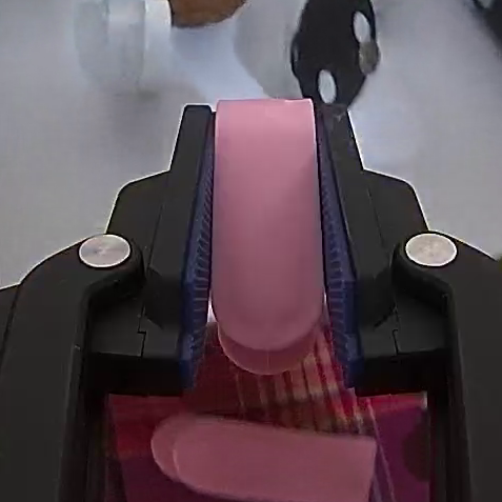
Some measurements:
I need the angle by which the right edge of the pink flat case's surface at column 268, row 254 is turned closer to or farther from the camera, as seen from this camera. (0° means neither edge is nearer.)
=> 1° farther from the camera
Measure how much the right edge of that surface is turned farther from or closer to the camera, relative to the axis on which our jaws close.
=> 0°
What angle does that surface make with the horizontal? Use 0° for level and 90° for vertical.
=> 17°
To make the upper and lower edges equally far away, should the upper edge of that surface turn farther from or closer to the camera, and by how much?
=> Turn it 3° closer to the camera
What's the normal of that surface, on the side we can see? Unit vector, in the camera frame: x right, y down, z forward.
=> (0.00, -0.06, -1.00)
